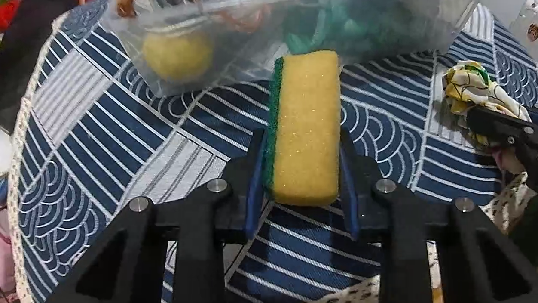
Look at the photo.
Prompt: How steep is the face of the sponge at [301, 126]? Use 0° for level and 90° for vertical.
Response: 12°.

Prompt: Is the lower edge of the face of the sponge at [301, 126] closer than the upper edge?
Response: Yes.

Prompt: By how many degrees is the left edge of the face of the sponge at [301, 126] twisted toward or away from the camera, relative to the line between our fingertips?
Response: 4° away.

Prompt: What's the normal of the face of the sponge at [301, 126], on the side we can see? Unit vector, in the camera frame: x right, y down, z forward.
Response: (-0.16, -0.25, -0.95)

